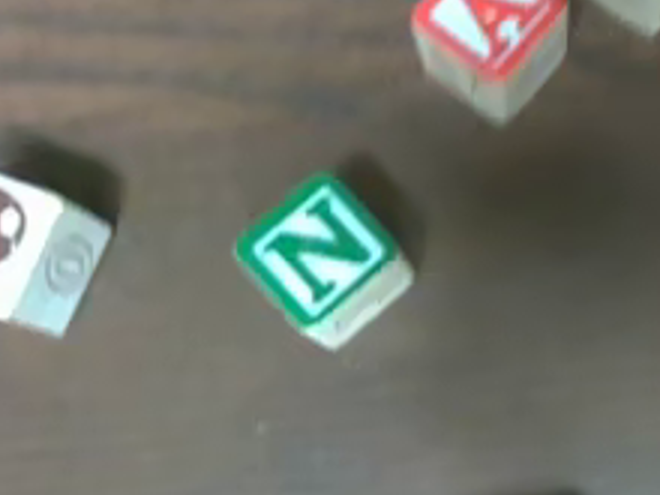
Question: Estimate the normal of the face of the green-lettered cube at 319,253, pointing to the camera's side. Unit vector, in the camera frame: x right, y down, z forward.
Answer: (-0.21, -0.24, -0.95)

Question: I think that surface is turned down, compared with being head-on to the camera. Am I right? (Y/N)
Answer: N

